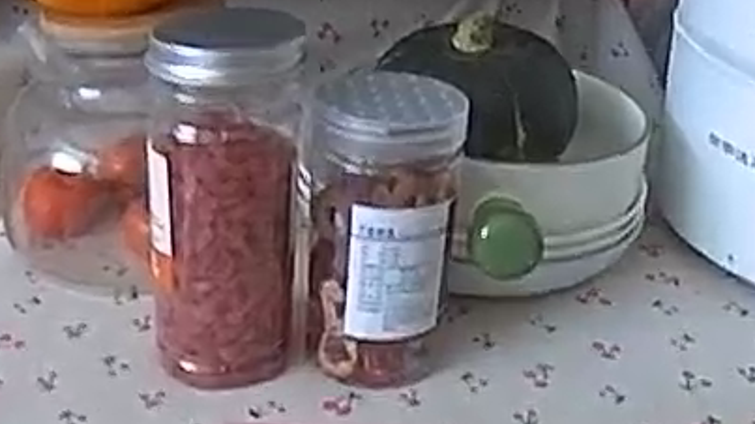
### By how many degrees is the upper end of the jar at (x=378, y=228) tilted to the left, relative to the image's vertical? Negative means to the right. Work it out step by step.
Ends: upper (x=387, y=71); lower (x=370, y=386)
Result: -3

